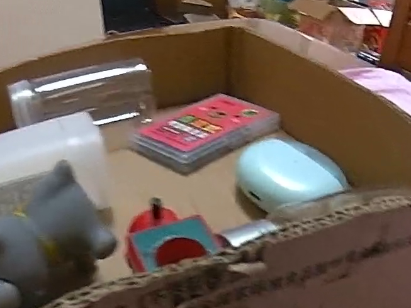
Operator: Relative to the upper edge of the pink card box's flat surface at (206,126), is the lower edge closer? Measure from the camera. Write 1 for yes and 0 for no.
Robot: 1
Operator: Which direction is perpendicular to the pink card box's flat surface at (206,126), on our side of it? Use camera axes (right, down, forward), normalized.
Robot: [-0.03, -0.86, -0.50]
